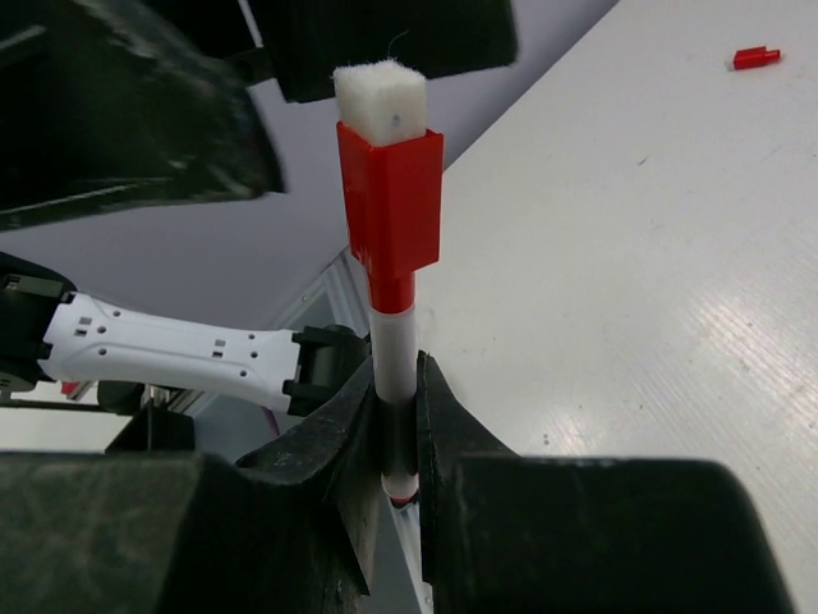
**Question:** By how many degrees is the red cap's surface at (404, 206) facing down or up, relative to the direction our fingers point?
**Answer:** up by 5°

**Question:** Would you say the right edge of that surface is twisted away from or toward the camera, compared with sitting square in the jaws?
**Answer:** away

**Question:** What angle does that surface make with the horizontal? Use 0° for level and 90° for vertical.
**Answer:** 80°

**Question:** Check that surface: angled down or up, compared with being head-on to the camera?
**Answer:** down

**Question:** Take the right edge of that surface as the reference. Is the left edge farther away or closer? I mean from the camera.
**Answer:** closer

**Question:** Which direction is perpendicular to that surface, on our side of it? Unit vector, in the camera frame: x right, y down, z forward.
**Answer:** x=0.52, y=0.60, z=-0.61

